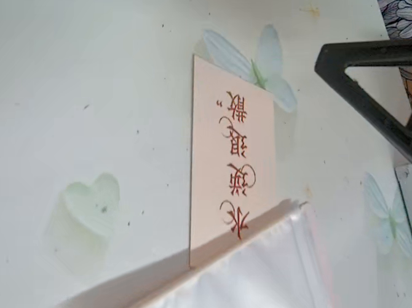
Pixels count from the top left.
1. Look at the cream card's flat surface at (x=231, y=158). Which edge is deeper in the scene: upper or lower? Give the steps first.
Normal (right, down, forward): x=0.66, y=-0.23, z=-0.72
Result: The upper edge
